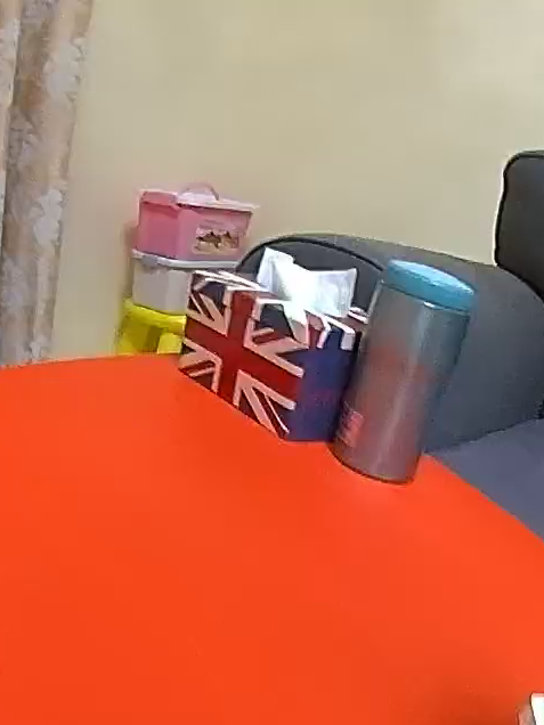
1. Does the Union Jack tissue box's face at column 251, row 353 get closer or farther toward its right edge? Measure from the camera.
closer
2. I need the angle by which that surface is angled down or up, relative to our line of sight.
down by 2 deg
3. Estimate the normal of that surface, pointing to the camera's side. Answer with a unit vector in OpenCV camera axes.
(-0.78, 0.02, -0.62)
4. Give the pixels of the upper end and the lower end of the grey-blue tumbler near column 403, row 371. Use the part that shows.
column 436, row 269 and column 368, row 475
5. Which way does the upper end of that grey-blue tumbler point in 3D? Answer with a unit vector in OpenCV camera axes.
(0.23, -0.94, -0.27)
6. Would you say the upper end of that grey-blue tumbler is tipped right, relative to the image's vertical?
yes
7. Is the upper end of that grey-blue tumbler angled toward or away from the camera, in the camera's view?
toward
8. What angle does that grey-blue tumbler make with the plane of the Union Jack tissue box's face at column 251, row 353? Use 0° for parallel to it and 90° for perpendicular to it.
1 deg
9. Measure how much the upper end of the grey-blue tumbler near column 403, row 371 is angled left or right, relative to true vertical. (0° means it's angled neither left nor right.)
right by 1 deg
